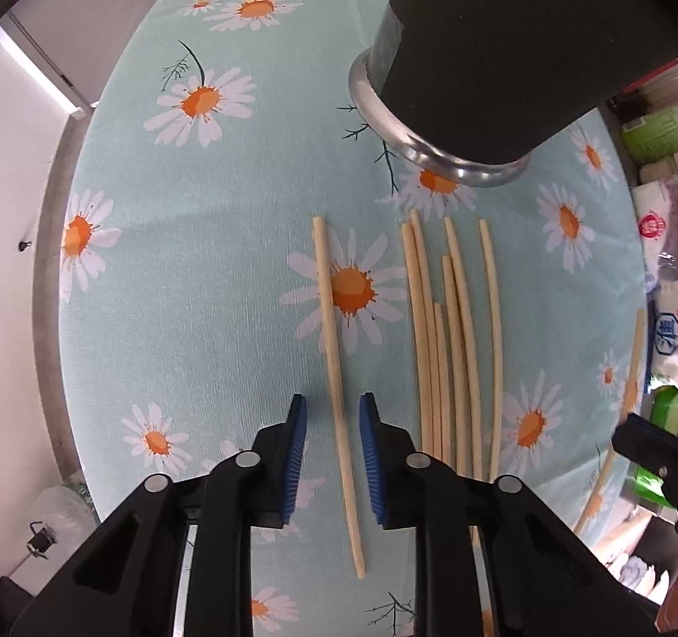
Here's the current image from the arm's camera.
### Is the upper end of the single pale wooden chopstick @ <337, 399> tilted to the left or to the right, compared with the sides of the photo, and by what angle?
7° left

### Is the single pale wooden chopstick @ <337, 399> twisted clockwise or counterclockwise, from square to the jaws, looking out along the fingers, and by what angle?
7° CCW

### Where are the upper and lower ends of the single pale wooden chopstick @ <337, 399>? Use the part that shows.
<317, 216> and <359, 579>

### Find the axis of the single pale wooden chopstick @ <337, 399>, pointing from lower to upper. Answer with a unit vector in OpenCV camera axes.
[-0.11, -0.99, -0.01]

